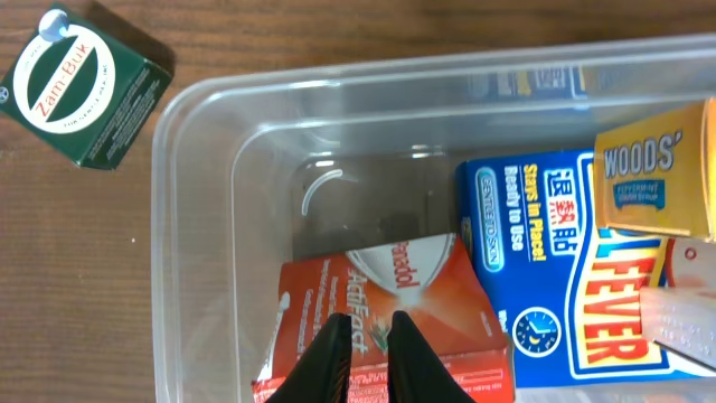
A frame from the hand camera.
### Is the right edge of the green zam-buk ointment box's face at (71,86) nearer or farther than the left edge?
nearer

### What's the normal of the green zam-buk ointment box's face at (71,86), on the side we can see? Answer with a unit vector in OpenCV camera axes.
x=-0.07, y=-0.04, z=-1.00

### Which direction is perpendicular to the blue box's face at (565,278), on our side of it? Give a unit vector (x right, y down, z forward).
x=-0.06, y=-0.04, z=-1.00

